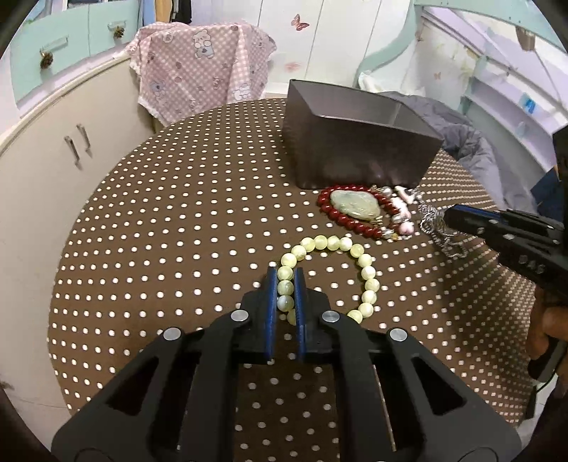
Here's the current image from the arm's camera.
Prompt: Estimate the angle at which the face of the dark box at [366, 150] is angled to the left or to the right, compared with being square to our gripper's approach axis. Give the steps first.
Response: Normal (right, down, forward): [0.16, 0.80, -0.57]
Fingers: [-0.01, -0.31, 0.95]
Result: 12° to the right

